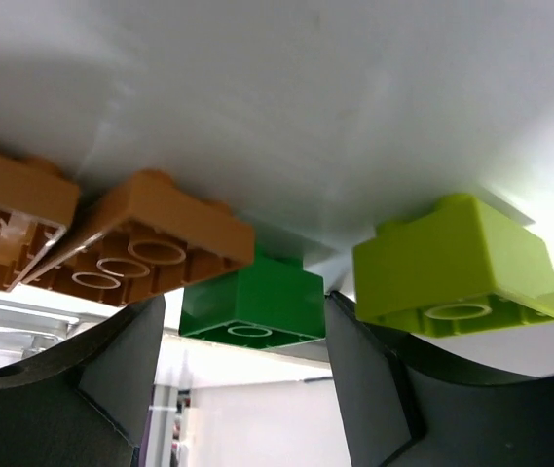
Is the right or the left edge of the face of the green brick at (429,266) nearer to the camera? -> Right
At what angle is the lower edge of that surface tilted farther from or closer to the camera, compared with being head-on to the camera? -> 15 degrees closer
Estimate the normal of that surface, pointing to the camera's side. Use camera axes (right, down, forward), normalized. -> x=-0.71, y=-0.29, z=-0.64
